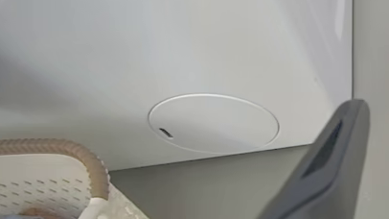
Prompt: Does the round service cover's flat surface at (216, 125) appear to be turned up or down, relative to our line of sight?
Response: down

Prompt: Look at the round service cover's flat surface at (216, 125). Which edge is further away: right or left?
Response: the left edge

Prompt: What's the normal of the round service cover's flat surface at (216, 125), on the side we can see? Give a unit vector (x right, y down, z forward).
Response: (-0.14, 0.86, -0.49)

